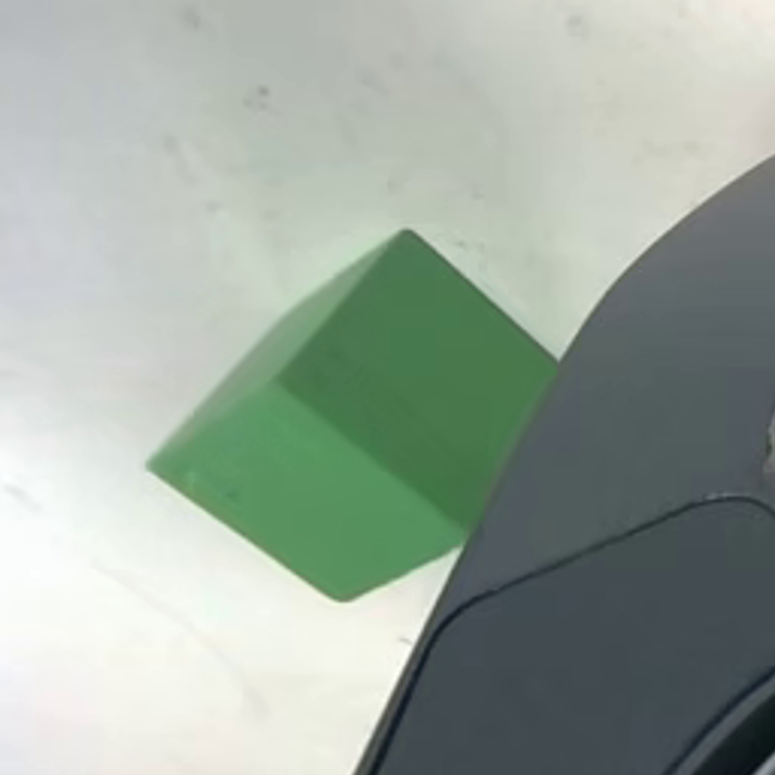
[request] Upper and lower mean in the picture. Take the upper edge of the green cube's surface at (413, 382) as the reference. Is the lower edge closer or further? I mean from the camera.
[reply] closer
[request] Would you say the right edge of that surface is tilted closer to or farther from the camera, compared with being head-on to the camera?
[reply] farther from the camera
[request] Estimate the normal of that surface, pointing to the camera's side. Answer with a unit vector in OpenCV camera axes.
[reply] (0.54, -0.37, -0.76)
